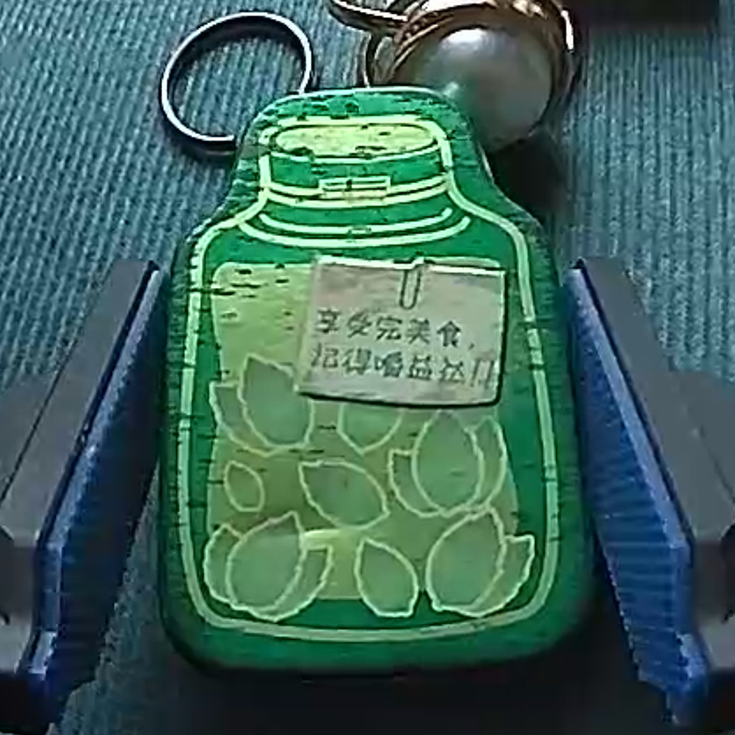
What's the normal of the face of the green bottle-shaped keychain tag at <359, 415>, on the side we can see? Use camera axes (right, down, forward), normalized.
(-0.03, -0.28, -0.96)
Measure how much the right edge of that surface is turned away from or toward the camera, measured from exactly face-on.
2° toward
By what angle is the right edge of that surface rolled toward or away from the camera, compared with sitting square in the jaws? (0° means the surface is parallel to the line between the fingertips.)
2° toward
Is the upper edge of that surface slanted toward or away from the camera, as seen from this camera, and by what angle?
14° away
